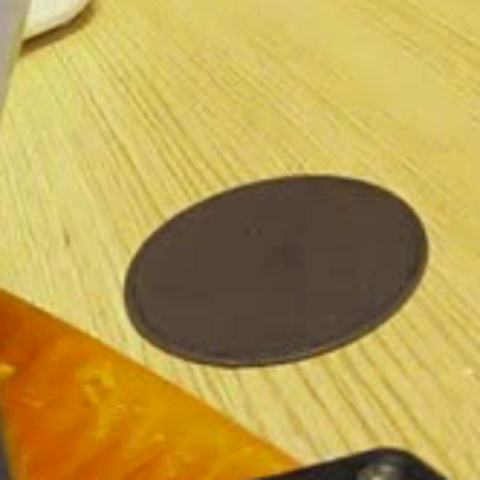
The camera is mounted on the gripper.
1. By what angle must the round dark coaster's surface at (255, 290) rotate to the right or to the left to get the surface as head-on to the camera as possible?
turn it 8 deg to the right
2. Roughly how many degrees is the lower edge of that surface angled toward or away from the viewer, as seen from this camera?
40 deg toward the viewer
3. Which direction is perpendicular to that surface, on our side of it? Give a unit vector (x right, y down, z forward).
x=-0.13, y=-0.69, z=-0.72
